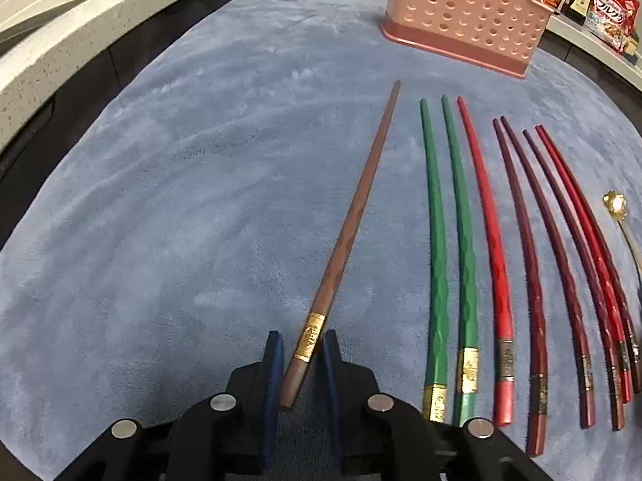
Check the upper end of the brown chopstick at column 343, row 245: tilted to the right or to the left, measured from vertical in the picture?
Right

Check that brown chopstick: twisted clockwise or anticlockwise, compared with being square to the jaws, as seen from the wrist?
Clockwise

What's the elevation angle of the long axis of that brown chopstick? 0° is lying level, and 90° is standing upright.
0°

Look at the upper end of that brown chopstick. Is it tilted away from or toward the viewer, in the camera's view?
Away

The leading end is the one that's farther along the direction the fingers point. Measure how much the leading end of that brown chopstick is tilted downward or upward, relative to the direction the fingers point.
Up by 43°

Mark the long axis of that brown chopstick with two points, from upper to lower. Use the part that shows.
column 399, row 79 and column 281, row 408

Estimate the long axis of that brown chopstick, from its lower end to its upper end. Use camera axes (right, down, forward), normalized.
[0.32, -0.78, 0.54]

